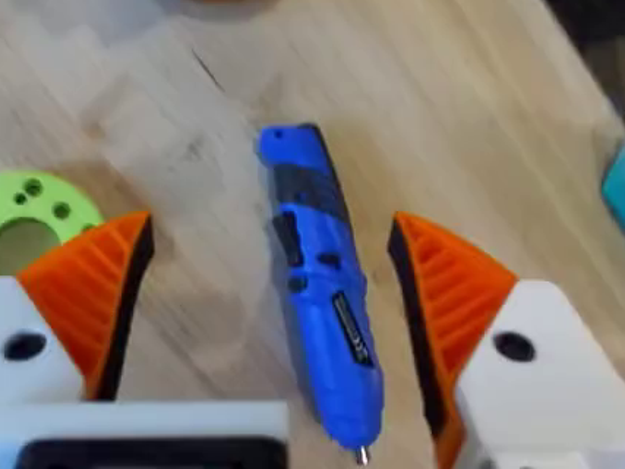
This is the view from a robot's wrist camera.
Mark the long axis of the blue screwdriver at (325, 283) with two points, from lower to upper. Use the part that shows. (363, 464) and (292, 122)
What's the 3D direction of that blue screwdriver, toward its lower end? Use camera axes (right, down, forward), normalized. [0.20, 0.98, -0.01]
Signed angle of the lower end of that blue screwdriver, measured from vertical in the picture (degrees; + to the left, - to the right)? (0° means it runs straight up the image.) -12
